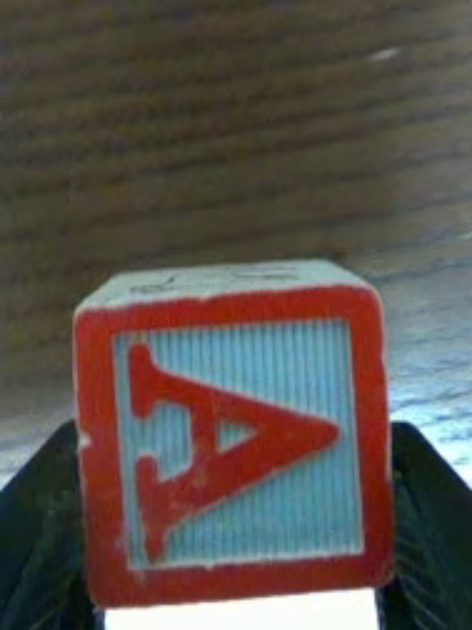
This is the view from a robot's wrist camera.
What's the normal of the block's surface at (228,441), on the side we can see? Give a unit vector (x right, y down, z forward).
[0.10, 0.06, -0.99]
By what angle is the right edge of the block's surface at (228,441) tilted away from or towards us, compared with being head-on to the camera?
Away from us by 5 deg.
